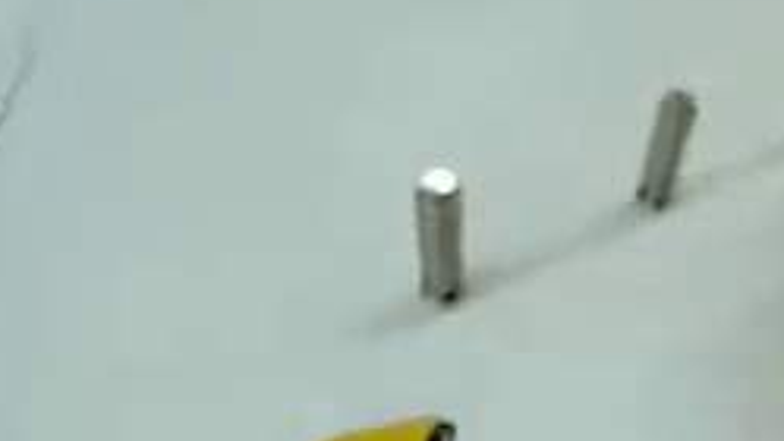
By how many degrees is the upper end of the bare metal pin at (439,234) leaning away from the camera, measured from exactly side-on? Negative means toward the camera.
-48
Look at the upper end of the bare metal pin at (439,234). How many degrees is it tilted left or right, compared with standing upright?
0 degrees
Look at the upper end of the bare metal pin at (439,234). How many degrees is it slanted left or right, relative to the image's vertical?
3 degrees left
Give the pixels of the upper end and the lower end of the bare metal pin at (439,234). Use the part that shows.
(437,168) and (443,301)
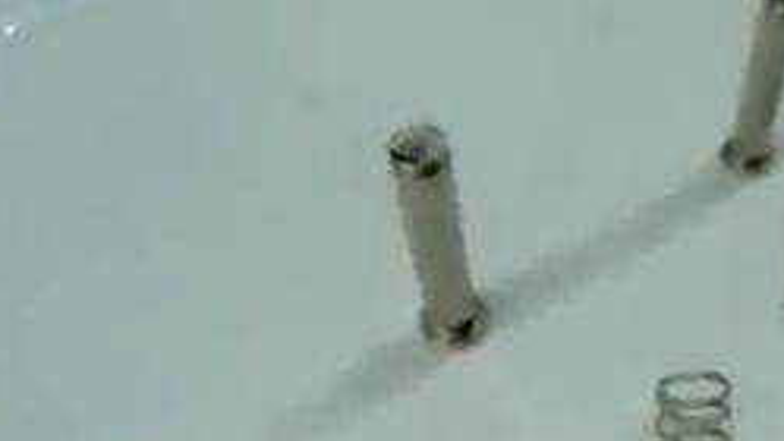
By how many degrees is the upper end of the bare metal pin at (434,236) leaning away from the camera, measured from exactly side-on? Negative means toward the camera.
-51
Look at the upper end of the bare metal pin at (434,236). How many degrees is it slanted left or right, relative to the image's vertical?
10 degrees left
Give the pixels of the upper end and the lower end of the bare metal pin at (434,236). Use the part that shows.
(417,125) and (456,347)
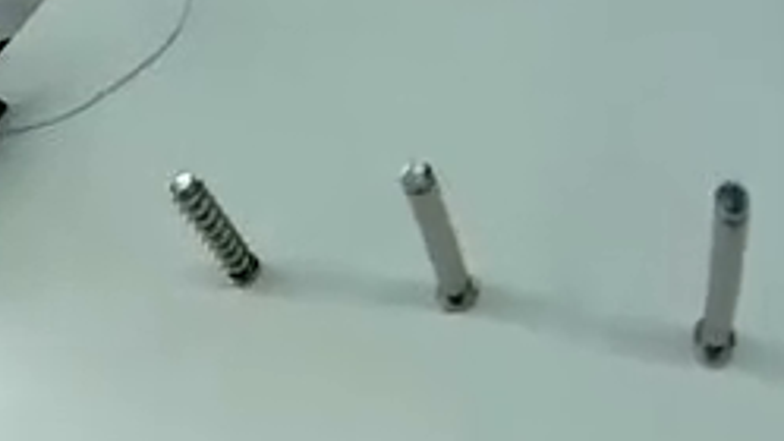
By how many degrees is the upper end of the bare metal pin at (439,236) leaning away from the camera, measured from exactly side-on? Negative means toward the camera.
-45
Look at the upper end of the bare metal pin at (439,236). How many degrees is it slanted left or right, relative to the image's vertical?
20 degrees left
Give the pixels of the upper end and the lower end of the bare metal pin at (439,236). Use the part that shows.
(411,164) and (462,309)
